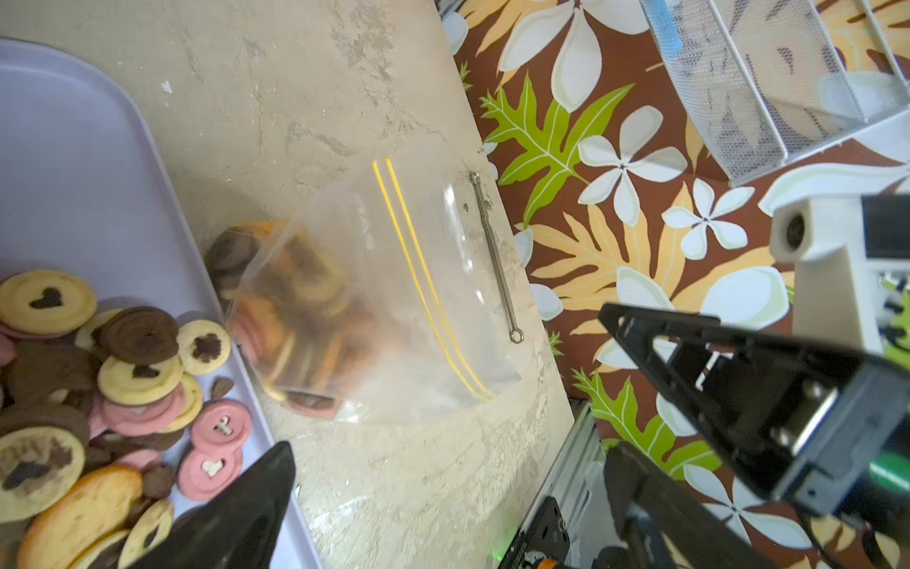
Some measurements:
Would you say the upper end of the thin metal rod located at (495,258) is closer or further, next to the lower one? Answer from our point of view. further
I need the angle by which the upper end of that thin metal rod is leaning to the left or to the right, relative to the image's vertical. to the left by 15°
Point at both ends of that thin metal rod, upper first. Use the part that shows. (472,171) and (517,343)
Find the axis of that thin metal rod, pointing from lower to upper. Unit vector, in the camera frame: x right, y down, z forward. [-0.25, -0.96, 0.11]
